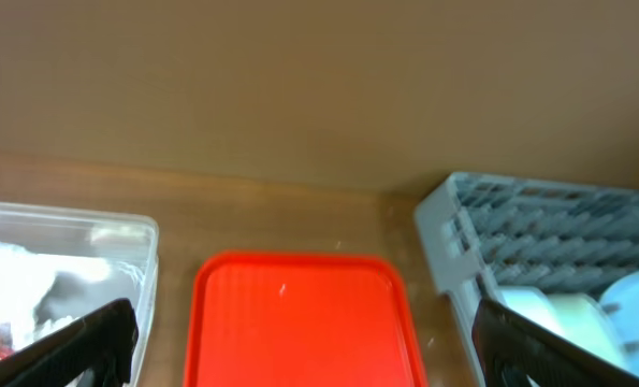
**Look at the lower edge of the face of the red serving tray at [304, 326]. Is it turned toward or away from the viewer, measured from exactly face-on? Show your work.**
Normal (right, down, forward): [0.26, -0.55, -0.79]
Result: Toward.

